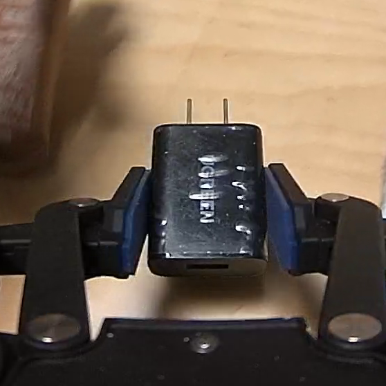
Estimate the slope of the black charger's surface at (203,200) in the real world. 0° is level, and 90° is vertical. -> 5 degrees
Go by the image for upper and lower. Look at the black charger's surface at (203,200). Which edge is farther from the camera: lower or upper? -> Upper
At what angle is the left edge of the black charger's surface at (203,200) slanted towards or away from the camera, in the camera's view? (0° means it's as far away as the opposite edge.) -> Away by 2 degrees
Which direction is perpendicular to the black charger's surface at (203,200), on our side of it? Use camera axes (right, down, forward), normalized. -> (-0.04, -0.54, -0.84)
